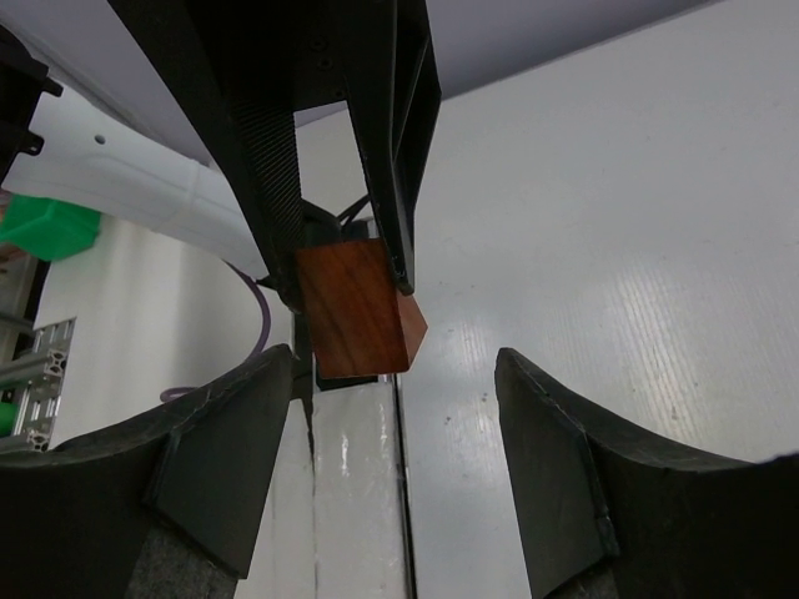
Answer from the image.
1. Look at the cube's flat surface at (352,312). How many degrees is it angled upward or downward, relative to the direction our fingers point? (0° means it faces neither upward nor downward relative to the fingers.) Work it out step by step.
Normal (right, down, forward): (-0.12, 0.23, -0.97)
Fingers: (0.02, -0.77, 0.64)
Result: 37 degrees up.
